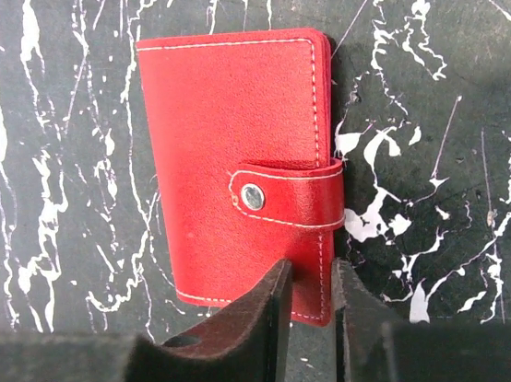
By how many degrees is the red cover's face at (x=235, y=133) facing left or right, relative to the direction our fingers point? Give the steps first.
Normal (right, down, forward): [-0.49, 0.25, -0.83]
Fingers: [0.11, -0.72, 0.69]
Result: left by 23 degrees
